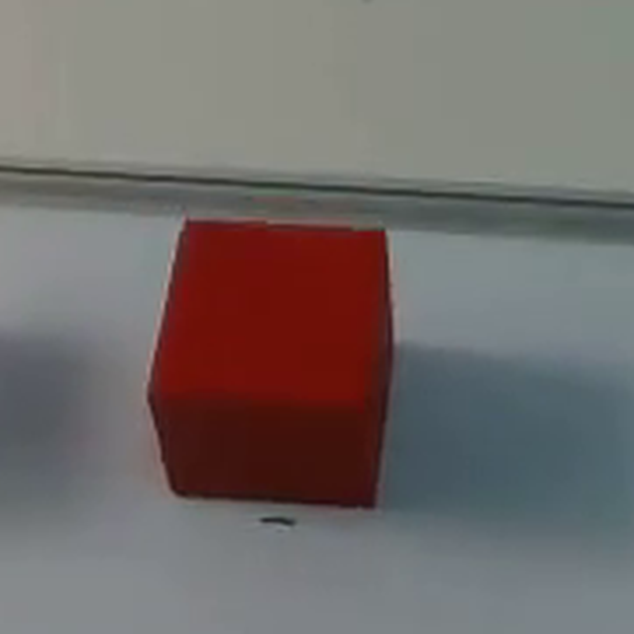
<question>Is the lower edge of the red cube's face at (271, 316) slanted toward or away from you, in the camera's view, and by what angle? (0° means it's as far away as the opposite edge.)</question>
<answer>34 degrees toward</answer>
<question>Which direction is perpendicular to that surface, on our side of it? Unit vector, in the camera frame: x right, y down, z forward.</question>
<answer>[-0.09, -0.56, -0.82]</answer>
